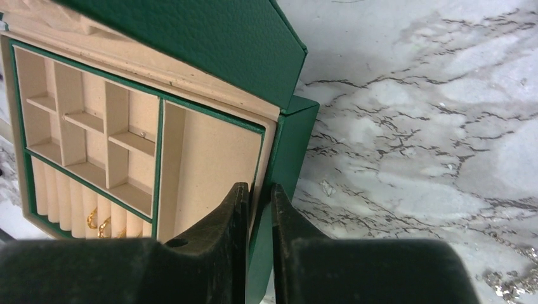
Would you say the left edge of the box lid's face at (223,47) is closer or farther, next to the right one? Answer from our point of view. Closer.
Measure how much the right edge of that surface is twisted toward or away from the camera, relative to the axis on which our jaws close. Away by 59 deg.
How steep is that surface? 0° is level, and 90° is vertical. 86 deg.
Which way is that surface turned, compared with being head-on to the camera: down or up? Down.
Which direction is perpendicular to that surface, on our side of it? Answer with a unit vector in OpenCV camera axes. (0.85, 0.35, -0.39)
